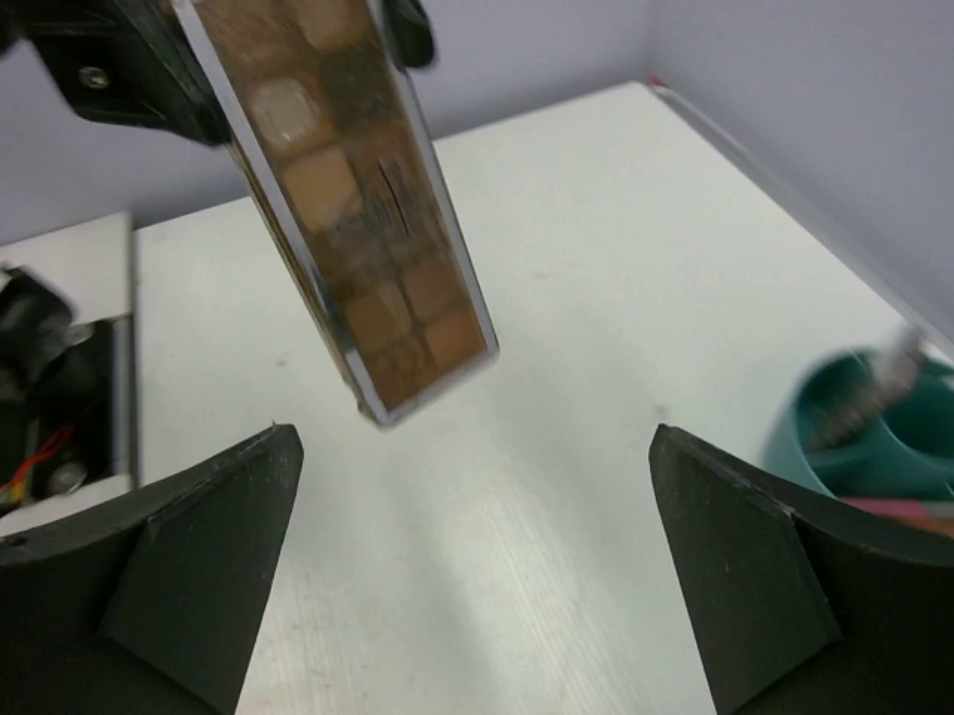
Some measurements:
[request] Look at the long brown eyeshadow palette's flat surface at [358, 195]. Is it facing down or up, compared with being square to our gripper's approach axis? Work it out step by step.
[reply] Normal (right, down, forward): [0.55, 0.25, -0.80]
Fingers: [0.00, -0.76, 0.65]
Result: up
